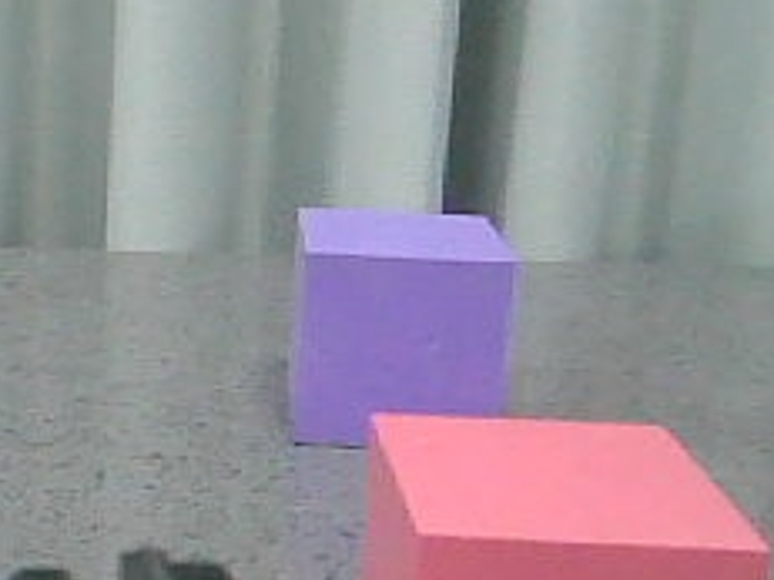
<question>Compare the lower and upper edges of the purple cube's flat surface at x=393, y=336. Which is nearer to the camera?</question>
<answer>Upper.</answer>
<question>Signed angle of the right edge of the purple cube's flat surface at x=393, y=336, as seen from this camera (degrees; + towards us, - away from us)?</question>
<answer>-6</answer>
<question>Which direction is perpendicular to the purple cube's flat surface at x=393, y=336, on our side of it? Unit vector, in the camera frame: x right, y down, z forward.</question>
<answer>[0.09, 0.28, -0.96]</answer>
